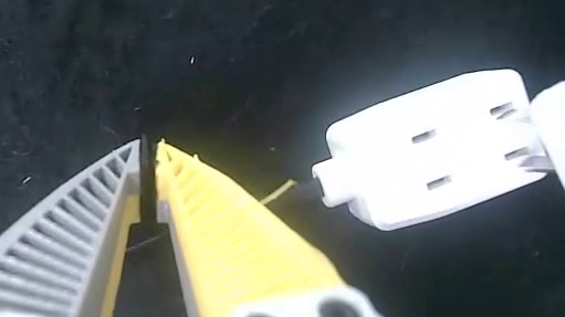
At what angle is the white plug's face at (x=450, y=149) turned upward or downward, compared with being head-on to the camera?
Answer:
Down by 3°.
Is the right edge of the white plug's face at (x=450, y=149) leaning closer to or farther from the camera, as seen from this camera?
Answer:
Farther.
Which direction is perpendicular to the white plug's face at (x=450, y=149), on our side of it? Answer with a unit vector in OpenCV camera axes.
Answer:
x=0.15, y=0.07, z=-0.99
